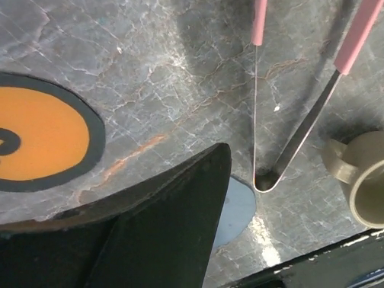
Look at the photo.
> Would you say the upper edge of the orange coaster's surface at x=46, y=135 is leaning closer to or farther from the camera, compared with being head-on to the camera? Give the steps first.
Normal (right, down, forward): [-0.06, 0.51, -0.86]
Result: Closer
